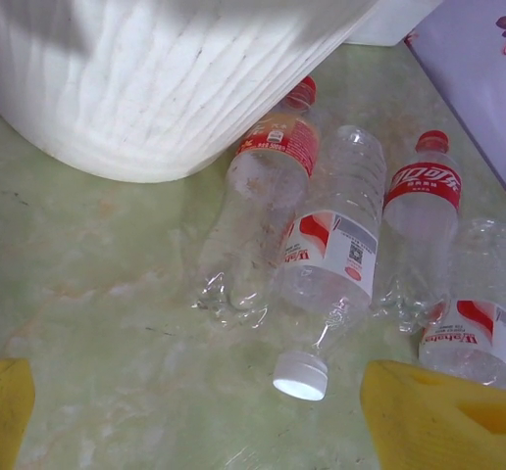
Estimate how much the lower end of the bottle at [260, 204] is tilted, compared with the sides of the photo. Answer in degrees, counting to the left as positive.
20
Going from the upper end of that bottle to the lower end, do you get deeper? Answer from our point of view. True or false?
false
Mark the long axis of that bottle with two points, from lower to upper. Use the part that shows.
[217, 323] and [305, 76]
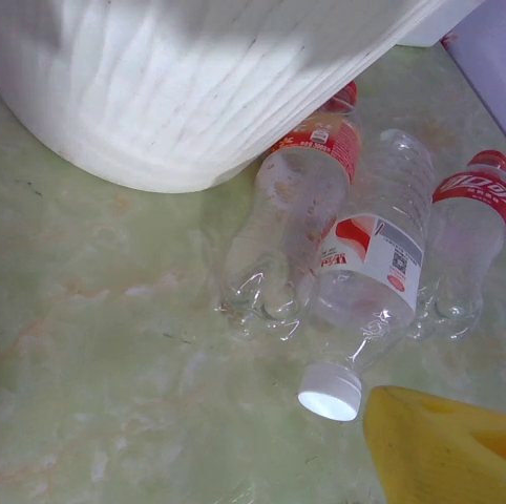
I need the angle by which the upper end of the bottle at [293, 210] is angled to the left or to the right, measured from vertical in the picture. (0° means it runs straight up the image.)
24° to the right
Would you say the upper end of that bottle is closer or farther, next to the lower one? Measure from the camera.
farther
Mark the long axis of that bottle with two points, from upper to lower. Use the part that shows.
[350, 81] and [241, 324]
